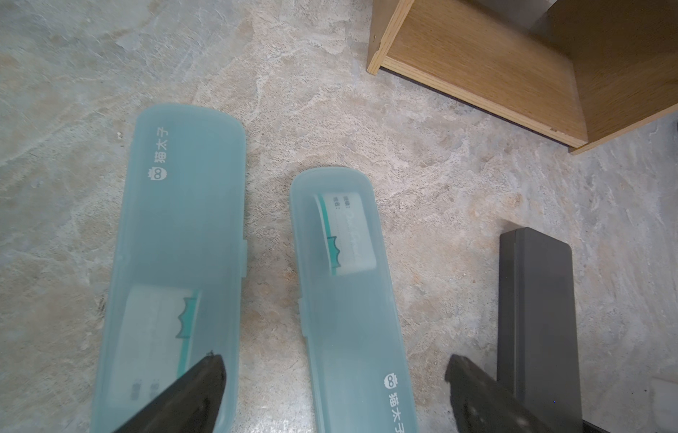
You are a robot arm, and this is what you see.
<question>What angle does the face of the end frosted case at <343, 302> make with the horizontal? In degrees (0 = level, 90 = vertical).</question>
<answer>3 deg.</answer>
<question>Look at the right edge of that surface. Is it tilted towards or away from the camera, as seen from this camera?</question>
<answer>Away.</answer>
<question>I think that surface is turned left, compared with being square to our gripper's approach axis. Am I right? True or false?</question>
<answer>False.</answer>
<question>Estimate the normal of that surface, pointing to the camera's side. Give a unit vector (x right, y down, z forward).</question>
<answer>(0.33, -0.27, -0.90)</answer>
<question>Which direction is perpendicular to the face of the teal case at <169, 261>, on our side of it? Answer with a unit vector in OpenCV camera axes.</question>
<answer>(0.31, -0.25, -0.92)</answer>
